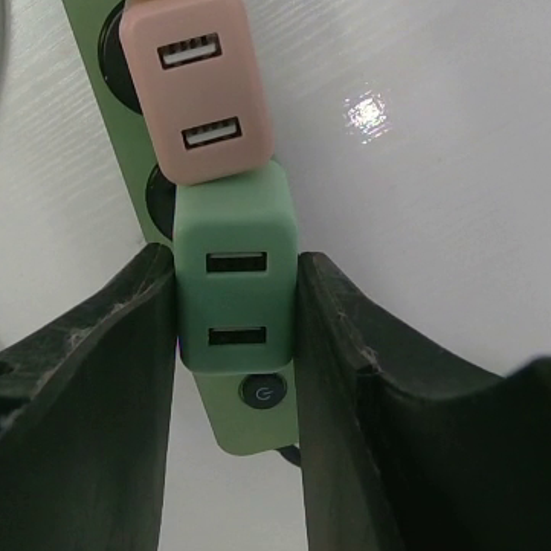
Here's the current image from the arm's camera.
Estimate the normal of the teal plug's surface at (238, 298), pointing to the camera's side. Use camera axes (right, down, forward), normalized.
x=0.09, y=0.46, z=-0.89
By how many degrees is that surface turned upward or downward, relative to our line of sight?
Down by 29 deg.
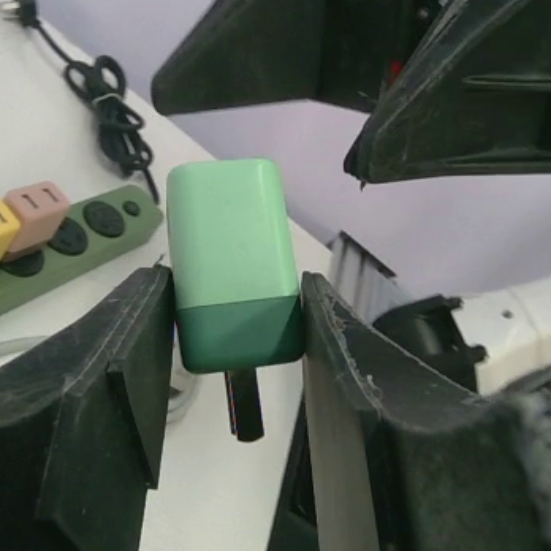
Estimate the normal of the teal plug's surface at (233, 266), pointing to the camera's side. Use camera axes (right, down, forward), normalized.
x=0.10, y=-0.17, z=-0.98
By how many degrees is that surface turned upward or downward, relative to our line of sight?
Up by 11 deg.
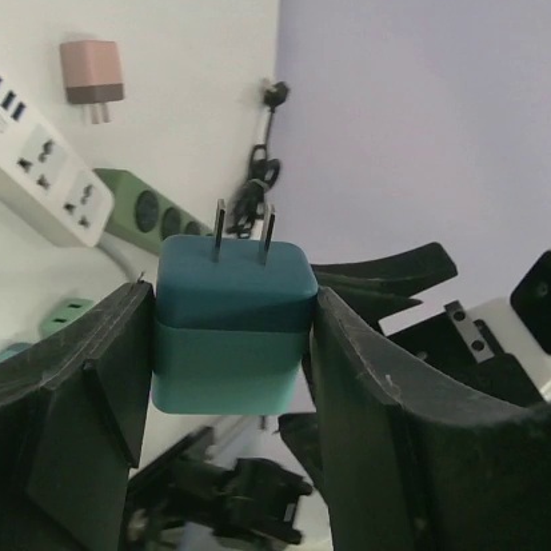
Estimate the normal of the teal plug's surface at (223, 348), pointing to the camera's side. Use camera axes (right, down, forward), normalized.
x=0.15, y=0.55, z=-0.82
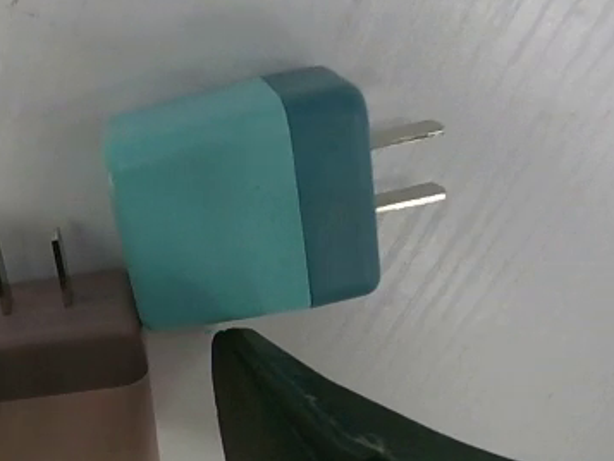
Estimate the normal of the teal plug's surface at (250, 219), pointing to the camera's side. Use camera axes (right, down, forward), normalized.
x=0.18, y=0.32, z=-0.93
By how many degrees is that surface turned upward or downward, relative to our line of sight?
Down by 18 deg.
